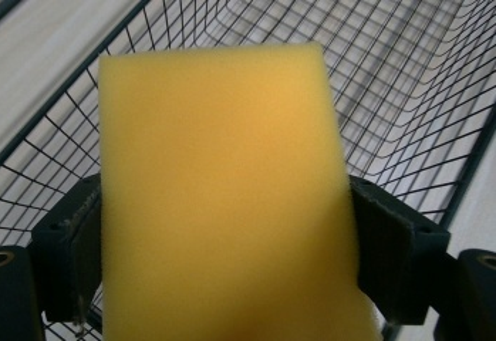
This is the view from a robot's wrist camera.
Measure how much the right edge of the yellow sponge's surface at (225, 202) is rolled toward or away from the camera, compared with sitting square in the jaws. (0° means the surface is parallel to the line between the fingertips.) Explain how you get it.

Normal (right, down, forward): [0.19, -0.18, -0.97]
Line between the fingertips: [0.99, 0.00, 0.17]
Result: 1 degree away from the camera

